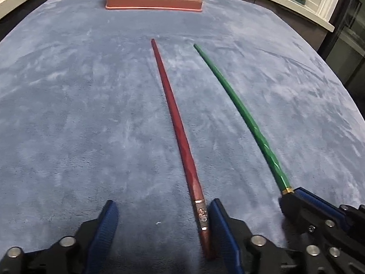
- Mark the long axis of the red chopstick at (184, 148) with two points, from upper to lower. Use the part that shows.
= (152, 39) and (211, 258)
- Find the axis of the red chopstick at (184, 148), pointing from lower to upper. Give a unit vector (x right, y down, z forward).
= x=-0.23, y=-0.82, z=0.52
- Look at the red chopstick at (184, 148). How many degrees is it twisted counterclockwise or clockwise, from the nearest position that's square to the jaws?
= counterclockwise by 14 degrees
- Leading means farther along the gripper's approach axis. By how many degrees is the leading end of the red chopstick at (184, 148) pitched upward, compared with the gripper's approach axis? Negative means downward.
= 45
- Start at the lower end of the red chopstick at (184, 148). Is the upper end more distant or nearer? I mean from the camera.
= more distant
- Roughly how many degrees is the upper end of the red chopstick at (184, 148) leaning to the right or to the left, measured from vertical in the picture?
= to the left by 15 degrees
